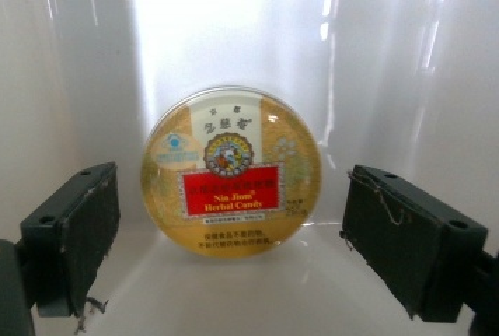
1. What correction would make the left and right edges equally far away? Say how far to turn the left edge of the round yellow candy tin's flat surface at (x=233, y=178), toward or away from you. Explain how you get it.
Normal (right, down, forward): x=0.14, y=0.34, z=-0.93
Result: turn it away from me by 5°
